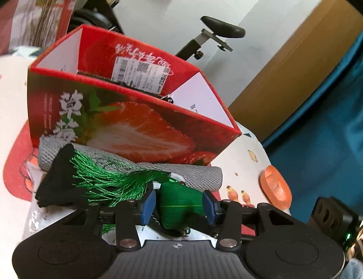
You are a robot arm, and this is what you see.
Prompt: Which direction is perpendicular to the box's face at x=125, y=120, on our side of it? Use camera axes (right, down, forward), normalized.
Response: [0.21, 0.73, -0.65]

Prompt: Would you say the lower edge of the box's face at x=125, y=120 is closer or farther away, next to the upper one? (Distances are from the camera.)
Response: farther away

